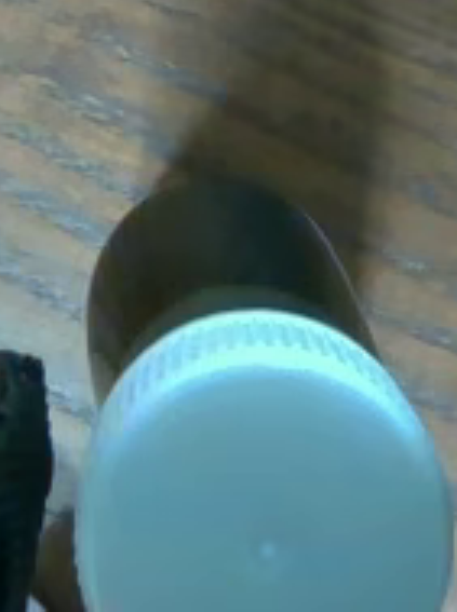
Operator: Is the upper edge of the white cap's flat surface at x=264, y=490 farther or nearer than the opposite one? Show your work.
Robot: Normal (right, down, forward): (0.01, 0.08, -1.00)
Result: Nearer.
